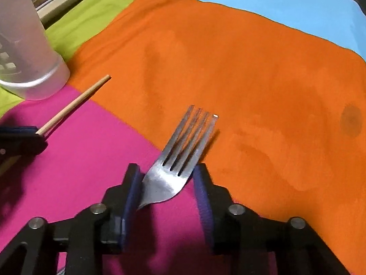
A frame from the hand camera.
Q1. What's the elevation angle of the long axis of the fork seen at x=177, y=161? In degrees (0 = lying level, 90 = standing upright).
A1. 1°.

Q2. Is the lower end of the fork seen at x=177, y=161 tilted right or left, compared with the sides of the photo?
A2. Left.

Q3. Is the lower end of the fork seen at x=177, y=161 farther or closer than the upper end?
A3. Closer.

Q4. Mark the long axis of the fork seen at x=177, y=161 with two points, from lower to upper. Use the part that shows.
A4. x=144, y=211 and x=208, y=110

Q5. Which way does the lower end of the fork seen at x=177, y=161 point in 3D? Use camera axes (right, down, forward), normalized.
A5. x=-0.50, y=0.78, z=-0.37

